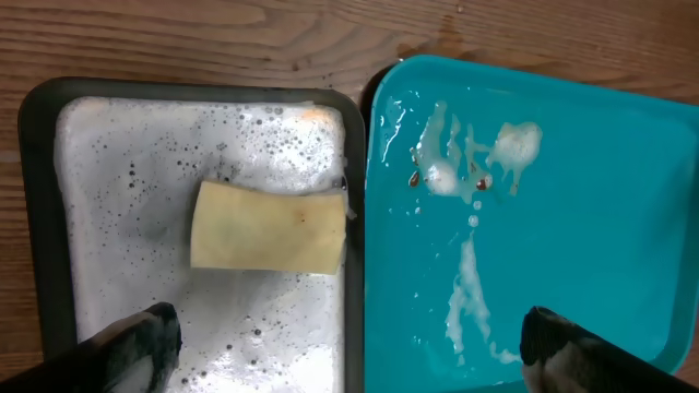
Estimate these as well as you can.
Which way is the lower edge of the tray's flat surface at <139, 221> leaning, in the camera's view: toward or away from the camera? away
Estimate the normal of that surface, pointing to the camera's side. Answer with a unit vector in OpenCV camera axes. x=0.30, y=0.11, z=-0.95
